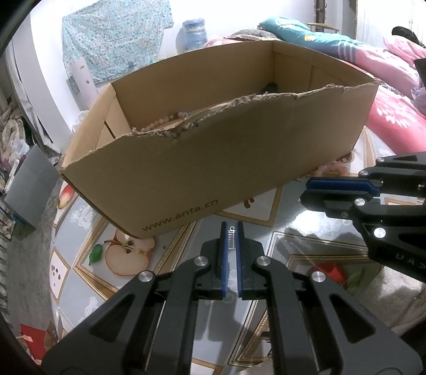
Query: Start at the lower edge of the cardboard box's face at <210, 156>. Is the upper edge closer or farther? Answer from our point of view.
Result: closer
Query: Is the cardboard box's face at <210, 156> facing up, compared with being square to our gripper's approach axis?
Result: no
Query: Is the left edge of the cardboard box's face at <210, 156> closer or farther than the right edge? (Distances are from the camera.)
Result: closer
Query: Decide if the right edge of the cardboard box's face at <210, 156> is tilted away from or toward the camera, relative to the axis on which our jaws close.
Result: away from the camera
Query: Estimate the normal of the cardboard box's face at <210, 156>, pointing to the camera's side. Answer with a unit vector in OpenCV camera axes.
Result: (0.33, 0.75, -0.58)
